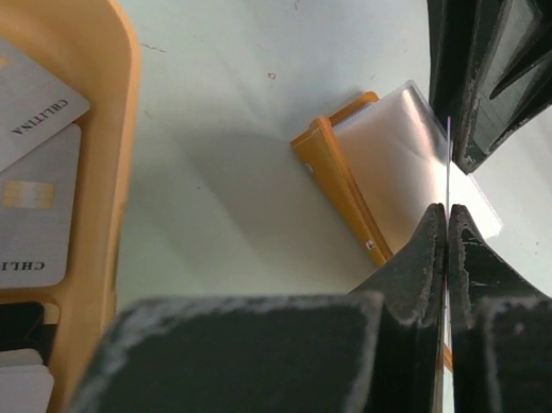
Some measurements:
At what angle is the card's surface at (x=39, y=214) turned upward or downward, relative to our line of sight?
up by 17 deg
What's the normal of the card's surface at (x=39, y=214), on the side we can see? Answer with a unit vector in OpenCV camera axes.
x=0.45, y=-0.31, z=-0.84
